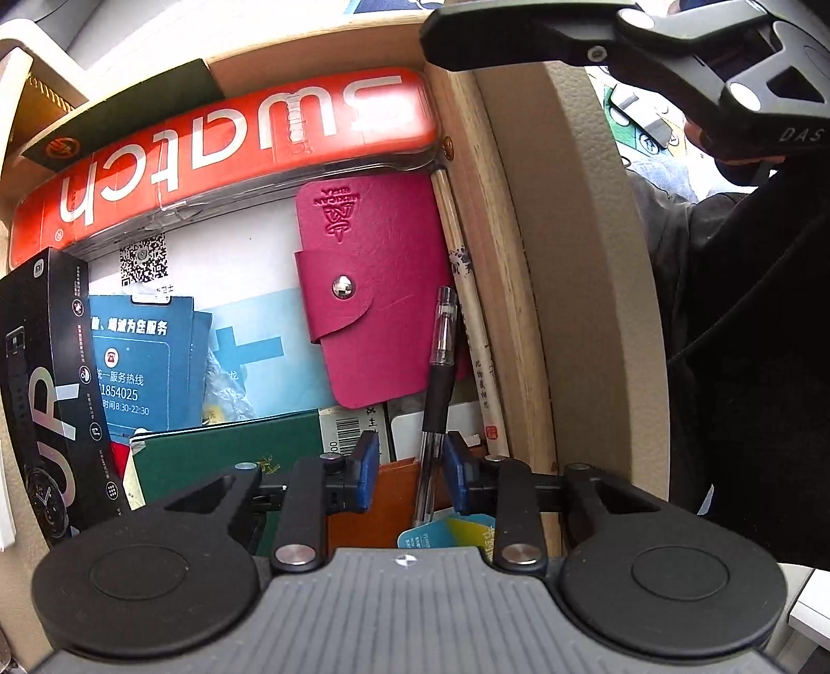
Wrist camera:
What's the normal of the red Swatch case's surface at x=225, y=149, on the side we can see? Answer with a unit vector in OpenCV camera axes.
[0.13, 0.01, -0.99]
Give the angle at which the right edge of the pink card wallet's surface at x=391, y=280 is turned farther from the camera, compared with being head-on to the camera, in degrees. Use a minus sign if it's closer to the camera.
15
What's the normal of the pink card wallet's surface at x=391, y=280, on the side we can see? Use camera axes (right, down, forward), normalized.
[0.31, -0.06, -0.95]
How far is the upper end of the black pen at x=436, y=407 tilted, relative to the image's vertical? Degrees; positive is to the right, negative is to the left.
8
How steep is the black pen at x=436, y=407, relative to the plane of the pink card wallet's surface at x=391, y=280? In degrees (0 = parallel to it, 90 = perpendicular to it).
0°.
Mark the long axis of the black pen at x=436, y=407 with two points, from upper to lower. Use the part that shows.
x=452, y=286 and x=419, y=527
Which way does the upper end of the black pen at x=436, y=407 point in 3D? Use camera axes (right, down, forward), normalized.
[0.13, -0.99, 0.11]
